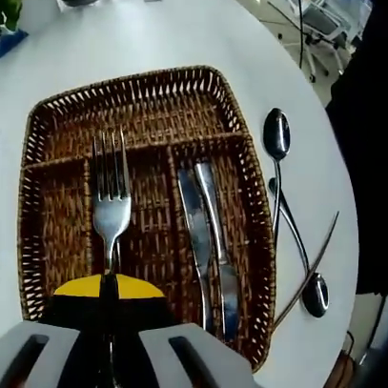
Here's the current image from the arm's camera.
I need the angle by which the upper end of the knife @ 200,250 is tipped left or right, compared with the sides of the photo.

8° left.

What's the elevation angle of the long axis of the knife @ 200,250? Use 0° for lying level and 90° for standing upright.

0°.

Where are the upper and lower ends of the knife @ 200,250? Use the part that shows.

184,168 and 206,332

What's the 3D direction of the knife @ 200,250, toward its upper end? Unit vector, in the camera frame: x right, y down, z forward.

[-0.22, -0.96, 0.18]

